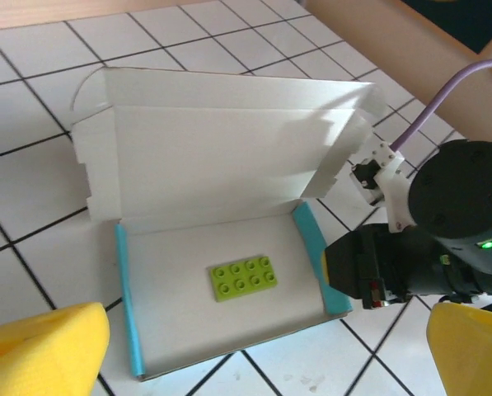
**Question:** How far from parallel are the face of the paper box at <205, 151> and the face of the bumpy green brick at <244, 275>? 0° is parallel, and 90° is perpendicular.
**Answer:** 88 degrees

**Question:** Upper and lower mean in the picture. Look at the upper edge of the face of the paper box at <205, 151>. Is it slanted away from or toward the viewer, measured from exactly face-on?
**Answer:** toward the viewer

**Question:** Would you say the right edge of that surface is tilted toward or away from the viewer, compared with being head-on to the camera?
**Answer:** away from the viewer

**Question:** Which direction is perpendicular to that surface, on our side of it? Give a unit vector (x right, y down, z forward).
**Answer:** [0.29, 0.81, -0.51]

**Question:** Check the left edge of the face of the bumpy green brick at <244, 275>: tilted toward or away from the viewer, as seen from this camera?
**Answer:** toward the viewer

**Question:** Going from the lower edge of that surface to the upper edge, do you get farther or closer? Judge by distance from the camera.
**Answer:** farther

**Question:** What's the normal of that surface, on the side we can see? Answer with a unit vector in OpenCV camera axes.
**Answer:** [0.25, -0.54, -0.80]

